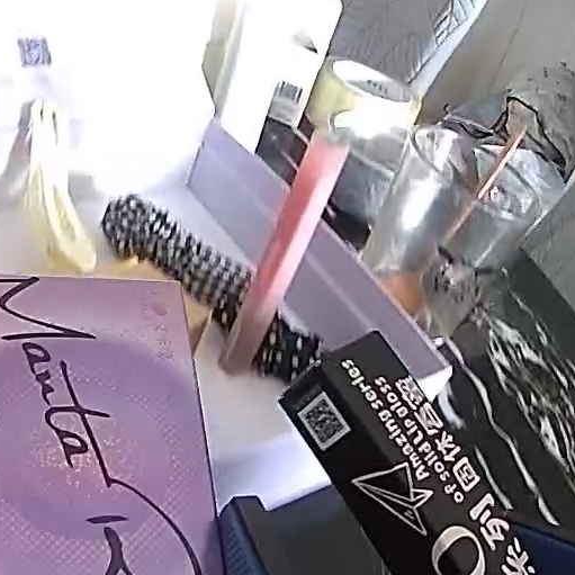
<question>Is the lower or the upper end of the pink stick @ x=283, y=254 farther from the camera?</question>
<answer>The lower end</answer>
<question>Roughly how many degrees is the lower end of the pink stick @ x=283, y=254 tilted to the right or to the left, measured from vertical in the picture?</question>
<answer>24° to the left</answer>
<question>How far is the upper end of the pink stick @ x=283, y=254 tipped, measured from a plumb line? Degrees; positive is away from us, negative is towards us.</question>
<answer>0</answer>
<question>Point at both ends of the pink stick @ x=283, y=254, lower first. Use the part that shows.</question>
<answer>x=229, y=373 and x=334, y=133</answer>
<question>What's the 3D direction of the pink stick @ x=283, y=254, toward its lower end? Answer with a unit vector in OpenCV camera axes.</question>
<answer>(-0.35, 0.74, 0.58)</answer>
